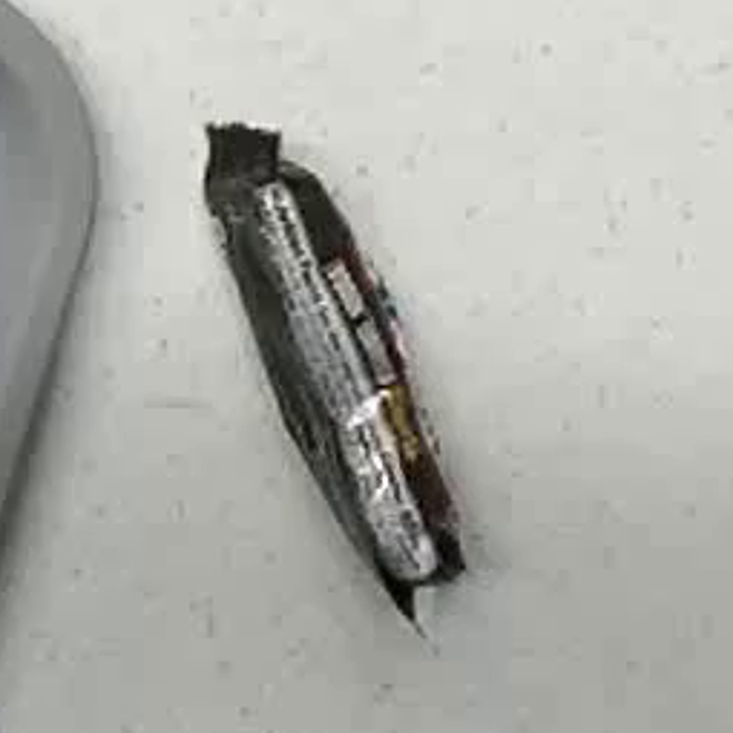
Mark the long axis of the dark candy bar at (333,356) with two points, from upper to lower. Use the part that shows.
(230,119) and (439,602)
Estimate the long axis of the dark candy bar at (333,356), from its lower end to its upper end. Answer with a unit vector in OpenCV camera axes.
[-0.36, -0.86, -0.35]
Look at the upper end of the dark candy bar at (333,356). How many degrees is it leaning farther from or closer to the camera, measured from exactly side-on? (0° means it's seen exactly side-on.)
20° closer to the camera
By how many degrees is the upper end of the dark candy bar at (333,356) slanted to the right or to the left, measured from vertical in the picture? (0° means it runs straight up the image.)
23° to the left
